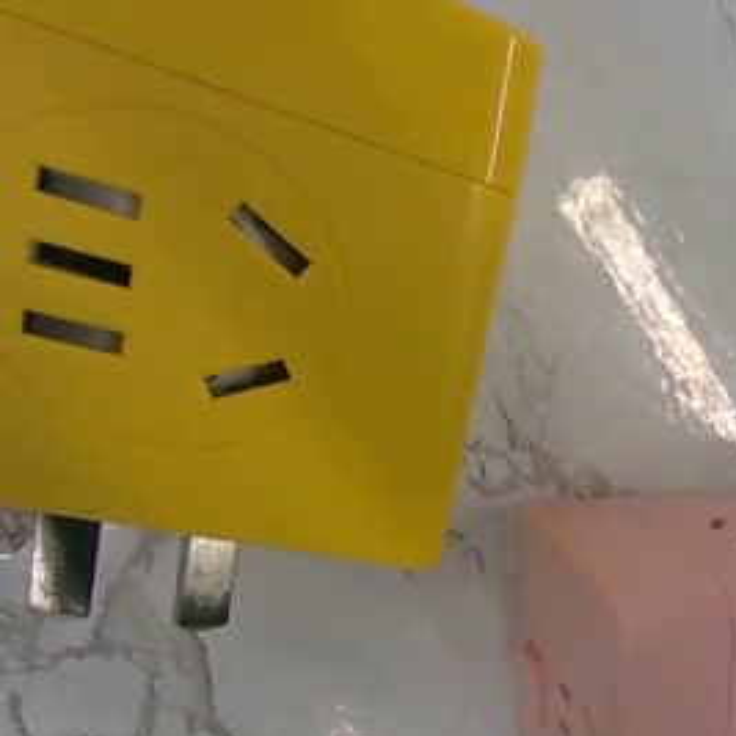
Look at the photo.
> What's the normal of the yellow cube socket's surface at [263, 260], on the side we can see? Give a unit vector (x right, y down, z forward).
x=0.11, y=0.13, z=-0.99
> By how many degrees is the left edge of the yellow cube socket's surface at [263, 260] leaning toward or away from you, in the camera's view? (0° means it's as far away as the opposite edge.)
3 degrees toward me
